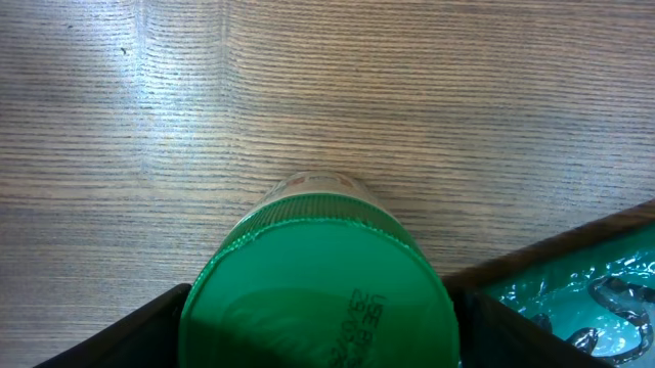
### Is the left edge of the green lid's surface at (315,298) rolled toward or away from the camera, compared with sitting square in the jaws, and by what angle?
Toward the camera by 1°.

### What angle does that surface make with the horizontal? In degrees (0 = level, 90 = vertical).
2°.

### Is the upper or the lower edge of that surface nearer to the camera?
The upper edge.

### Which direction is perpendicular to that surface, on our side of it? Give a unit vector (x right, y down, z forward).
[0.02, 0.13, -0.99]

